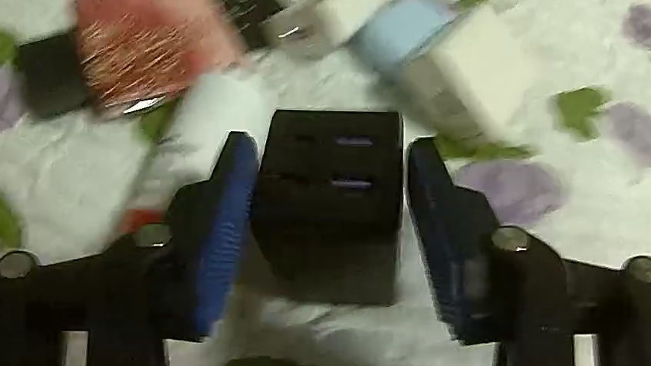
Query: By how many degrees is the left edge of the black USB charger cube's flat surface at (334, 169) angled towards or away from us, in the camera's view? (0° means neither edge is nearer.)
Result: Away from us by 2 degrees.
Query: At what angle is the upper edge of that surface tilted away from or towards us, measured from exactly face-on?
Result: Away from us by 33 degrees.
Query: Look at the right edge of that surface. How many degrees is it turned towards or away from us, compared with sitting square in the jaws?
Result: Towards us by 2 degrees.
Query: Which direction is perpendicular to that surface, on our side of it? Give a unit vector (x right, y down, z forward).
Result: (-0.04, -0.52, -0.85)
